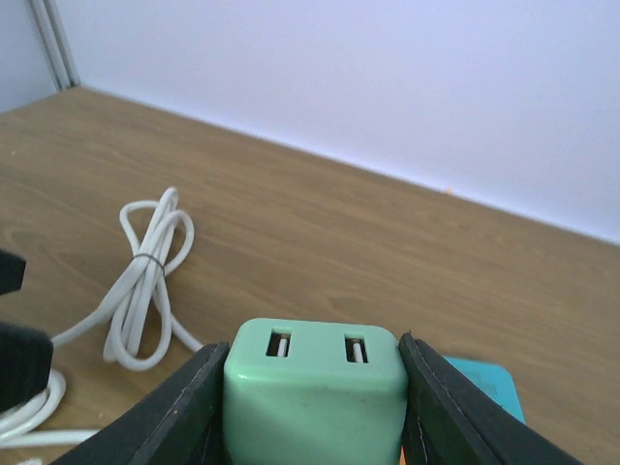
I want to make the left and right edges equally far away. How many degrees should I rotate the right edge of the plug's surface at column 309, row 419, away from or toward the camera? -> Turn it 1 degree away from the camera.
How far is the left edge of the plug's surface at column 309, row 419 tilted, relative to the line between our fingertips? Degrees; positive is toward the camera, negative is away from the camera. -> 0
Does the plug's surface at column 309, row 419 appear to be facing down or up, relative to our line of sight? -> Down.
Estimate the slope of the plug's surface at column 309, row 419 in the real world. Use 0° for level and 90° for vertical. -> 61 degrees.
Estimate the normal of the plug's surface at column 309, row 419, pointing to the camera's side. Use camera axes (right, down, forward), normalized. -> (-0.01, 0.21, -0.98)
